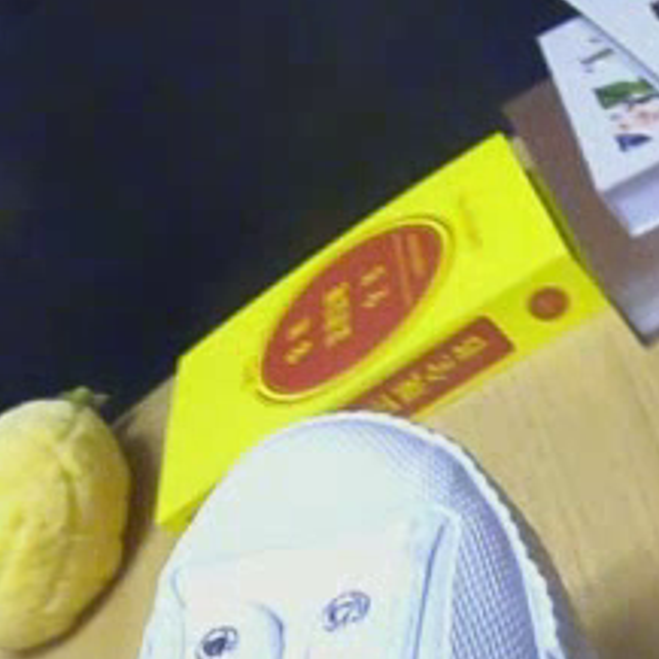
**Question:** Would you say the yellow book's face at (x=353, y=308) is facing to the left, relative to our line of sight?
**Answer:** yep

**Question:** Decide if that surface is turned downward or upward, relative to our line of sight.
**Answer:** up

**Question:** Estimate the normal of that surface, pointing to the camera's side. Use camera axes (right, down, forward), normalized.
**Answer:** [-0.65, -0.64, -0.41]

